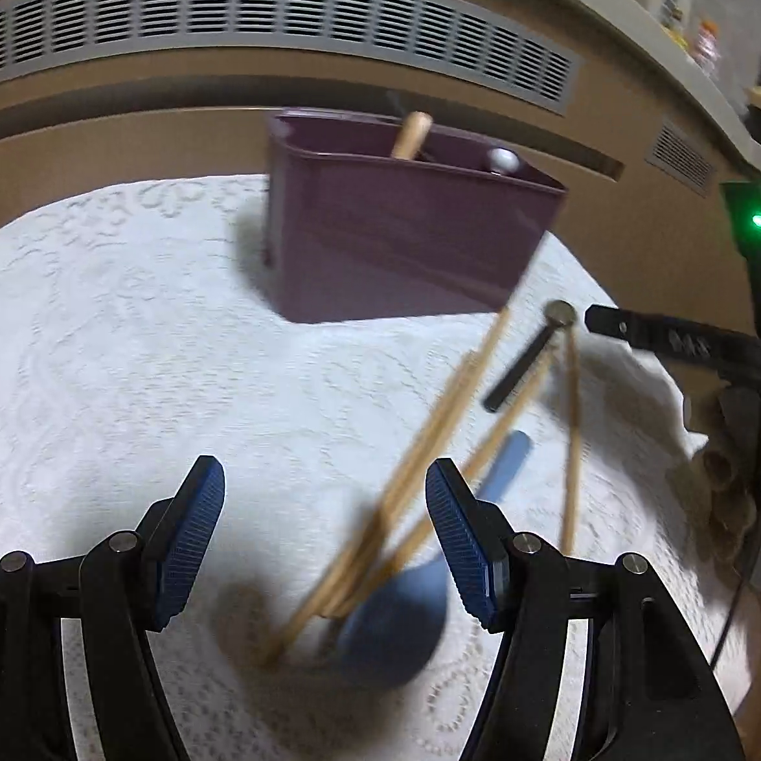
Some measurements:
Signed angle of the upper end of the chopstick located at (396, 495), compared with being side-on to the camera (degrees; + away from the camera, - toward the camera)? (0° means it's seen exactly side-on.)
40
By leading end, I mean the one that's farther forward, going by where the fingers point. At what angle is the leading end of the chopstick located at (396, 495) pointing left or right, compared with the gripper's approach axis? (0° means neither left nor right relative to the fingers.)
39 degrees right.
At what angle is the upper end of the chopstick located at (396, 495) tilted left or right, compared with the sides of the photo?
33 degrees right.
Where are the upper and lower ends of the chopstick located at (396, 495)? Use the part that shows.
(504, 306) and (265, 667)
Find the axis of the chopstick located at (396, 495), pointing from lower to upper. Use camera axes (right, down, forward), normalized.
x=0.48, y=-0.58, z=0.65
